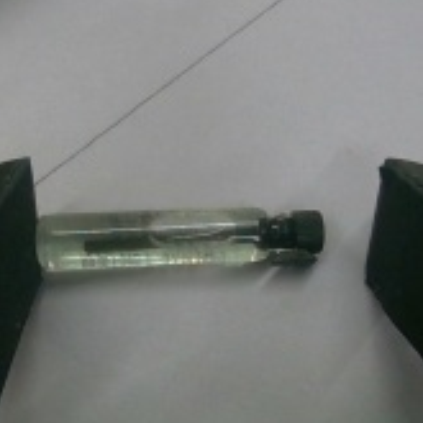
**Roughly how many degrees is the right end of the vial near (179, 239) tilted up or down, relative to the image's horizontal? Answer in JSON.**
{"direction": "up", "degrees": 1}

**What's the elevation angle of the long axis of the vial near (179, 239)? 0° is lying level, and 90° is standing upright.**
3 degrees

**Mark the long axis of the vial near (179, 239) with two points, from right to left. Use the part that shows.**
(324, 235) and (36, 243)

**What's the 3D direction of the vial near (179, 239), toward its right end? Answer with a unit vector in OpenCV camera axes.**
x=1.00, y=-0.02, z=0.04

